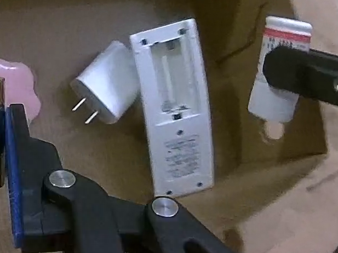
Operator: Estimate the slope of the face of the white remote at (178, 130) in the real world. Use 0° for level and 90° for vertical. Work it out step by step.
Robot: Normal (right, down, forward): x=0.23, y=0.29, z=-0.93
Up: x=0.53, y=-0.12, z=-0.84
Result: 30°
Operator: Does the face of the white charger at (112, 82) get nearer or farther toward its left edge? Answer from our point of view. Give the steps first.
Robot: Normal (right, down, forward): x=0.52, y=-0.09, z=-0.85
Result: Nearer
